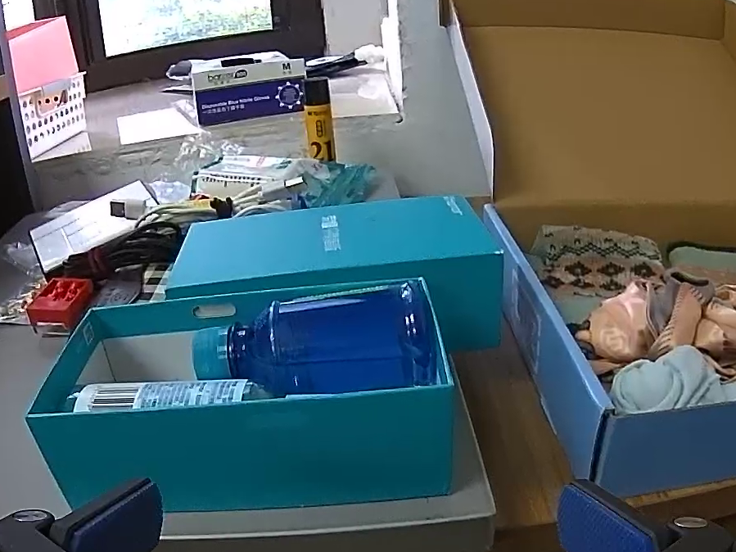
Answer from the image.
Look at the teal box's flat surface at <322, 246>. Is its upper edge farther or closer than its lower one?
Farther.

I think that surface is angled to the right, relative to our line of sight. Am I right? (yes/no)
No.

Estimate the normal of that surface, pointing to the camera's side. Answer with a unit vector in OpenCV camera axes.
[-0.07, -0.89, -0.45]

